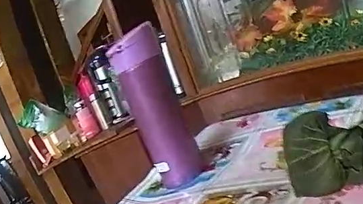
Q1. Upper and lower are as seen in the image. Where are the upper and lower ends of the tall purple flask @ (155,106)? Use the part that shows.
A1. (129,29) and (186,183)

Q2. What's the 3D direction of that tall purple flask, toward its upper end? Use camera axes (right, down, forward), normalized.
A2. (-0.37, -0.92, -0.10)

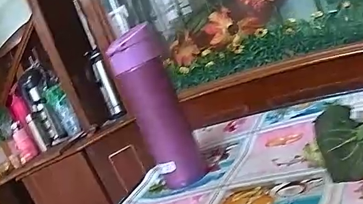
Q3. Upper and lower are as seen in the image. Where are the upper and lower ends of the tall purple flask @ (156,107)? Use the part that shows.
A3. (126,29) and (188,185)

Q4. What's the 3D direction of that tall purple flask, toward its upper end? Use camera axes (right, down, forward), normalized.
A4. (-0.36, -0.92, -0.13)

